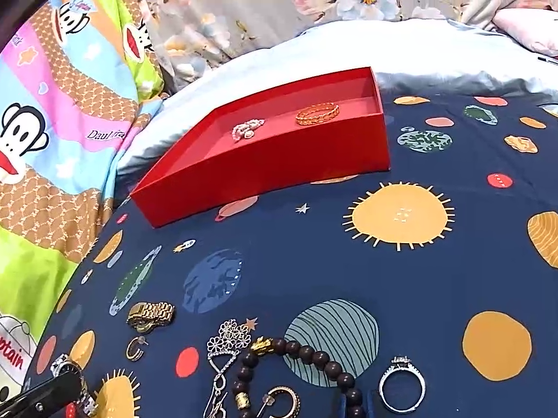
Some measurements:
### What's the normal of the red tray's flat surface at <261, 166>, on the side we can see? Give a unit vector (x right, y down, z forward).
(-0.16, 0.61, -0.77)

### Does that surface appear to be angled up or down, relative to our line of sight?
down

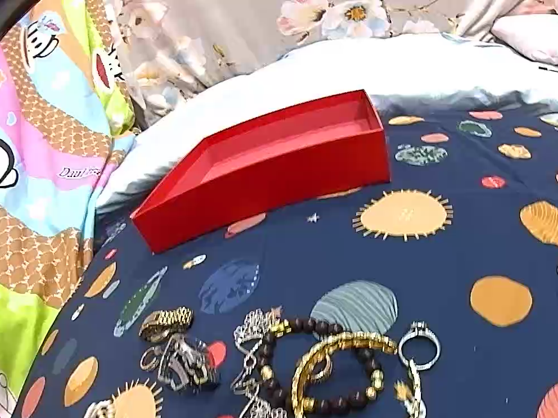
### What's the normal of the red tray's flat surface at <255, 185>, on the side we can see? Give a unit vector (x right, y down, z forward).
(-0.10, 0.49, -0.87)

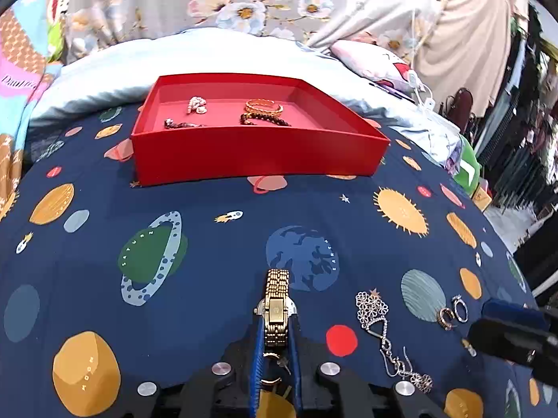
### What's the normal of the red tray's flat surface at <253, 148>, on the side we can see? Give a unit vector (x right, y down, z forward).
(0.32, 0.68, -0.66)

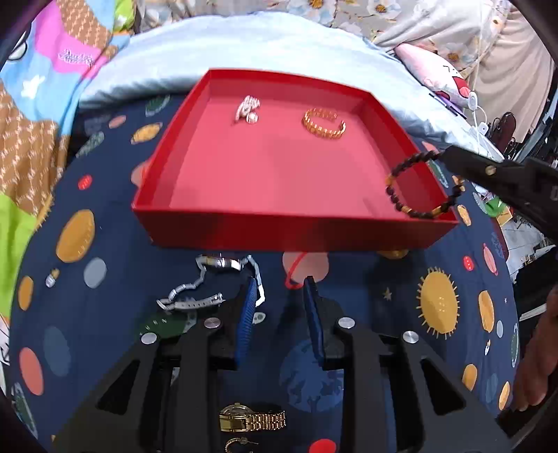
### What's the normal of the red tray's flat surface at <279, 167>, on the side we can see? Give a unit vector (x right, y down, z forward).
(0.16, -0.50, -0.85)

